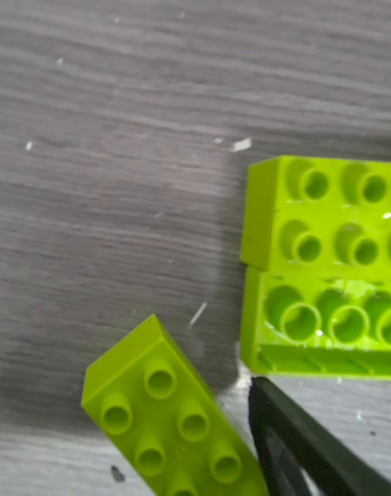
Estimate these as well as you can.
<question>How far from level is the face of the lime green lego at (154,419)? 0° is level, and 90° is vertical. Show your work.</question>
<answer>Normal (right, down, forward): (0.27, 0.09, -0.96)
Up: (0.29, 0.14, -0.95)
Result: 3 degrees.</answer>
